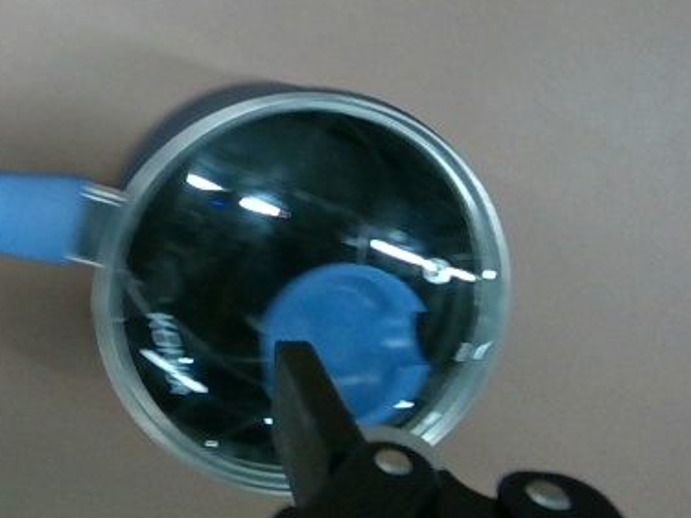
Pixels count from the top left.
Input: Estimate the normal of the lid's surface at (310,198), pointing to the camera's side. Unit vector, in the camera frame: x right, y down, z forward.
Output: (0.29, 0.31, -0.91)
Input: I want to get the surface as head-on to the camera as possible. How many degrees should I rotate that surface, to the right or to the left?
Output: turn it left by 15°
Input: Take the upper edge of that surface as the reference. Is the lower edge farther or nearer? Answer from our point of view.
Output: farther
